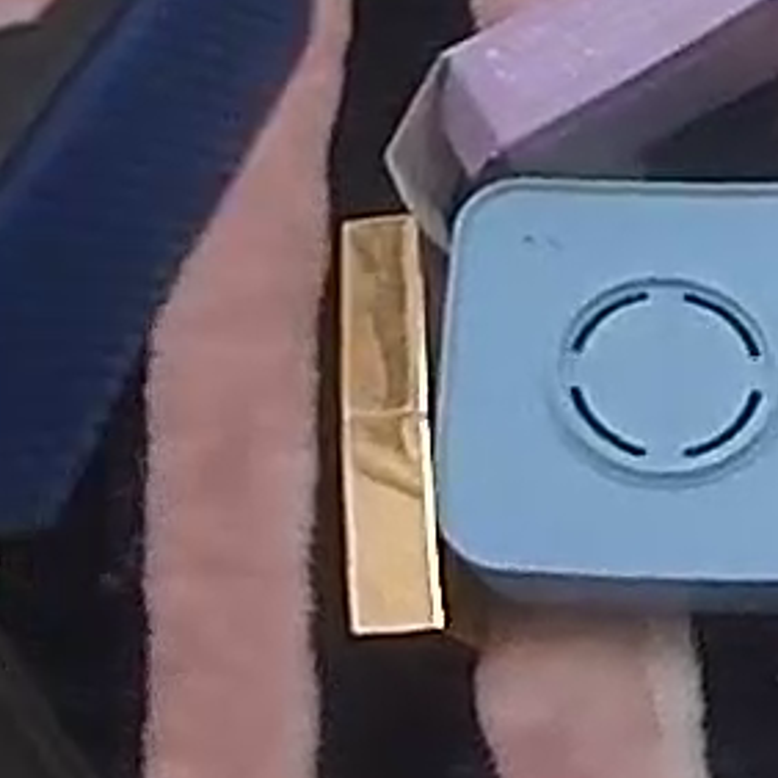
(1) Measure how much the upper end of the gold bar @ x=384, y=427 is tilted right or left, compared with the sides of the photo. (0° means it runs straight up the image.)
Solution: left by 2°
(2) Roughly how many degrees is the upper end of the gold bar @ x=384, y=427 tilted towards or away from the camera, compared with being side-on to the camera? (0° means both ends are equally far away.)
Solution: away by 19°
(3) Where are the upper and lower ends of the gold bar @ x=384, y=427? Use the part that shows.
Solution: x=380, y=214 and x=396, y=638
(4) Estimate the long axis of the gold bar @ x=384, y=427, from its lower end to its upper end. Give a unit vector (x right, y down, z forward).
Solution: (0.02, -0.94, 0.35)
